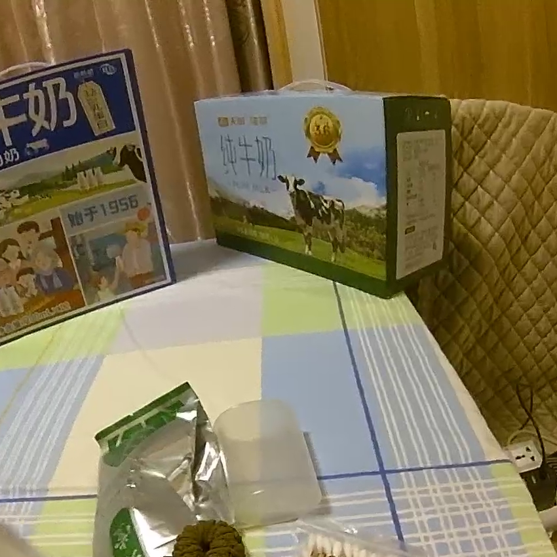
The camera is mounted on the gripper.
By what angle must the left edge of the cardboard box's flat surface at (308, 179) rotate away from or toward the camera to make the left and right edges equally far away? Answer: turn it 43 deg toward the camera
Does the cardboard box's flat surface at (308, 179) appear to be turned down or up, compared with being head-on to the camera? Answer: down
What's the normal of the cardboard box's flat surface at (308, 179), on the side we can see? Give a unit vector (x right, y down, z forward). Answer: (-0.71, 0.32, -0.63)
